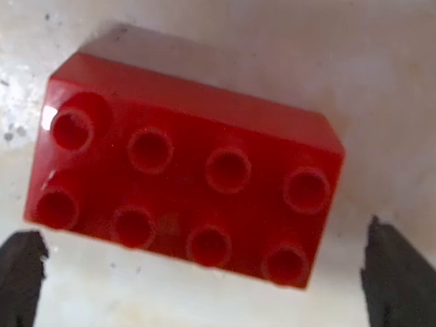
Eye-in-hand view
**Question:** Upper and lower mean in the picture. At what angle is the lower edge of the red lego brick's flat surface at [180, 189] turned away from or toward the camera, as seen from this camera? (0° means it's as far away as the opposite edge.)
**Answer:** 28° away

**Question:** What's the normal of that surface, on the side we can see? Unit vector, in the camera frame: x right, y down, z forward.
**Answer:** (0.05, 0.43, -0.90)

